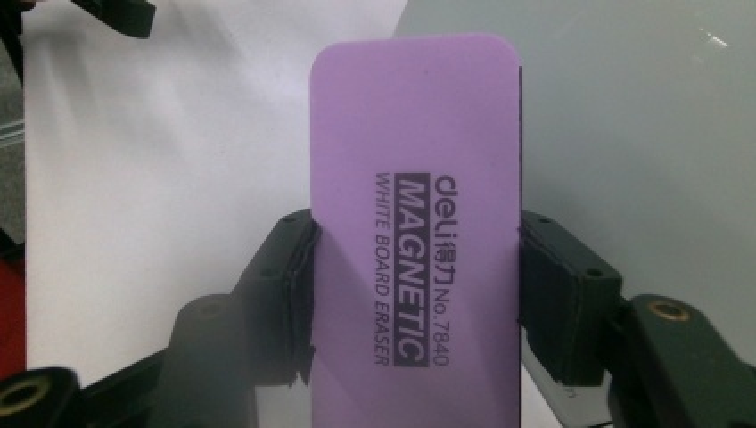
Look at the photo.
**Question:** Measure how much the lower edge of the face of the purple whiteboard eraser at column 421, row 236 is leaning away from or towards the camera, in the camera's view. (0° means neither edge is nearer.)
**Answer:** away by 4°

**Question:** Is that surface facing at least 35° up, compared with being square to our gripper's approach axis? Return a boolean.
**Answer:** false

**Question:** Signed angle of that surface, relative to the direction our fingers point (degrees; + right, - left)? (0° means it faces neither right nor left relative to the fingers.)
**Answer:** -9

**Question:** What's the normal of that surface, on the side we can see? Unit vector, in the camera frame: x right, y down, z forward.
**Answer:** x=-0.14, y=0.02, z=-0.99

